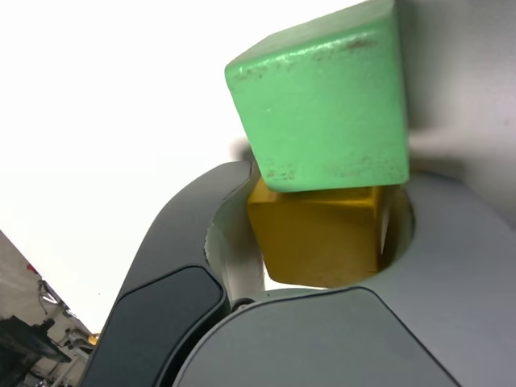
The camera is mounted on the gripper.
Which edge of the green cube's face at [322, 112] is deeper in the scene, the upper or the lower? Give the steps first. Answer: Normal (right, down, forward): (-0.34, 0.59, -0.74)
Result: Lower.
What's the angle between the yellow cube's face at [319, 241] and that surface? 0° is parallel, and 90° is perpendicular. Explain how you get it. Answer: Normal (right, down, forward): (-0.31, 0.54, -0.79)
Other normal: (-0.34, 0.59, -0.74)
Result: 5°.
